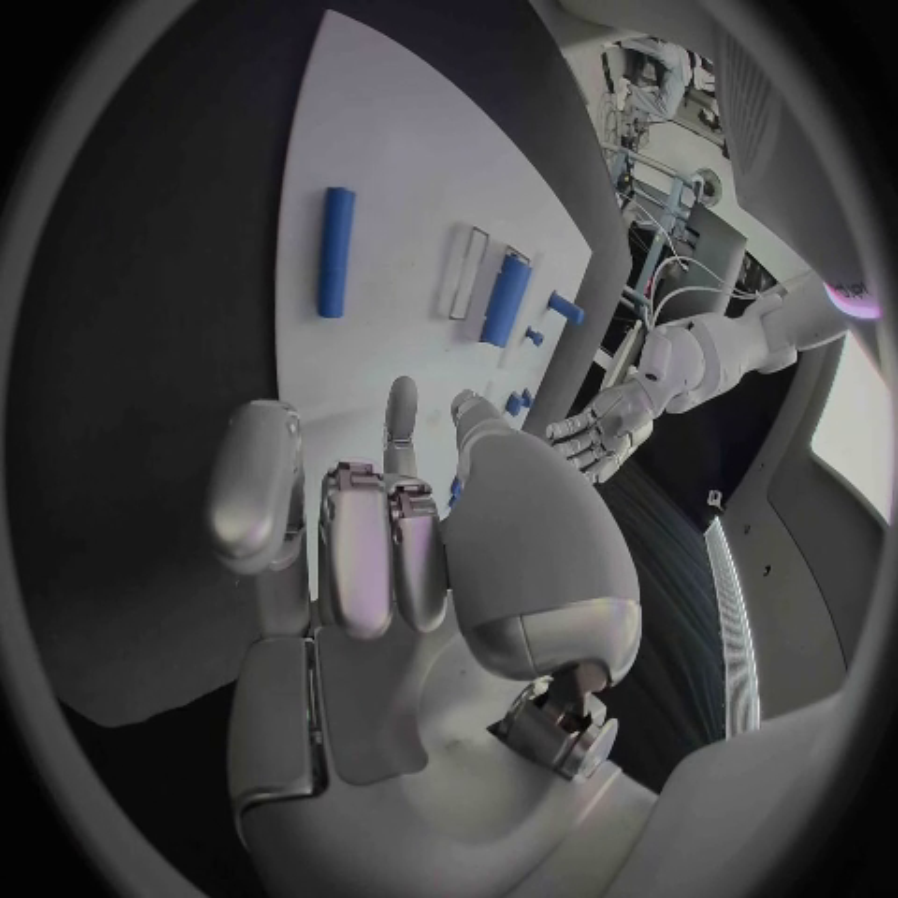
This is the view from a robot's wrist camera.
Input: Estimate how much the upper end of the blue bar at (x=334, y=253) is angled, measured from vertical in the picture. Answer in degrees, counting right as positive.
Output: 6
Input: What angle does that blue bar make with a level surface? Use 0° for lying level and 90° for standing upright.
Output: 1 deg
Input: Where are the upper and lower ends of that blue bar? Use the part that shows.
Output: (x=342, y=187) and (x=329, y=317)
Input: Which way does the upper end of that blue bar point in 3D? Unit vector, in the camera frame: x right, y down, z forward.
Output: x=0.27, y=-0.76, z=-0.59
